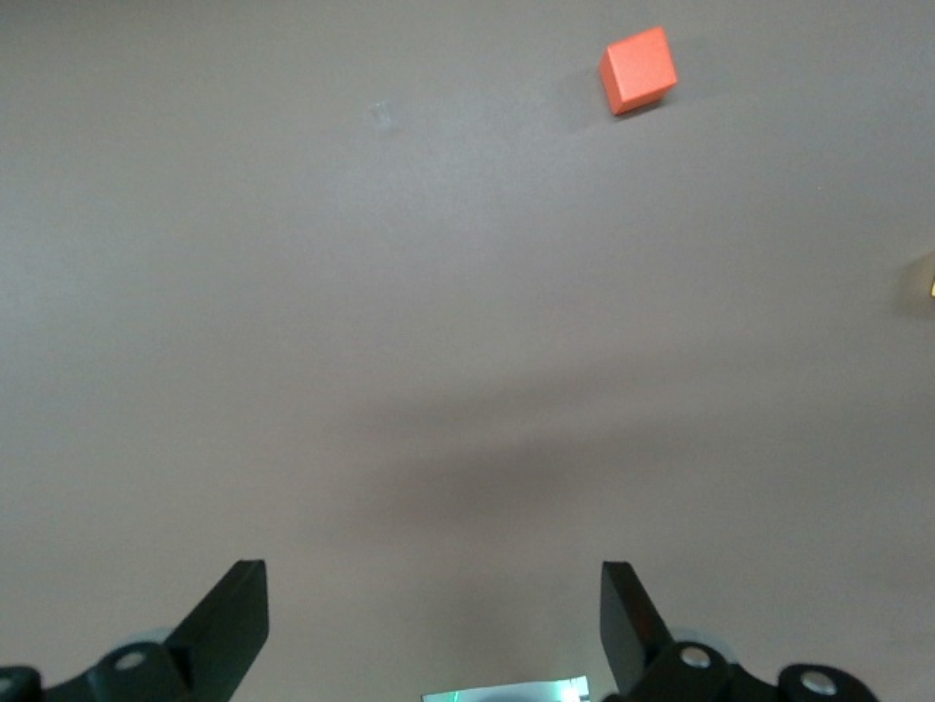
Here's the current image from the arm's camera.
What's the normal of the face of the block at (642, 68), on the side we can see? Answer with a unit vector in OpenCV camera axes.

(-0.09, 0.19, -0.98)

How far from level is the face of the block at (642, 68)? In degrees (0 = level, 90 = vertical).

2 degrees

